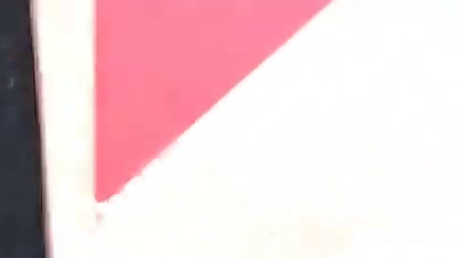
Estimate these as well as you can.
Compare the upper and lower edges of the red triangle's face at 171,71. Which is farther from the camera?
The lower edge

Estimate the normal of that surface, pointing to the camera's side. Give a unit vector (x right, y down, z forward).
[0.22, 0.28, -0.94]

